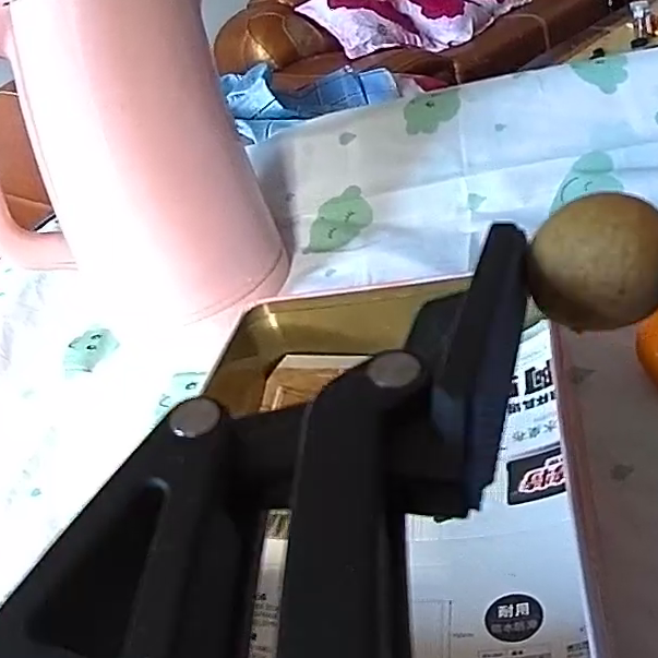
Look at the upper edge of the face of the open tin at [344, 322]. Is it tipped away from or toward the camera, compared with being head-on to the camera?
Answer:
Toward.
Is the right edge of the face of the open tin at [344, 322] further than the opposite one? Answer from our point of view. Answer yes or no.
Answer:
No.
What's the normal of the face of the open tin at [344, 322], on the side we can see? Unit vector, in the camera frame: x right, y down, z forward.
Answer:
(-0.24, 0.61, -0.75)
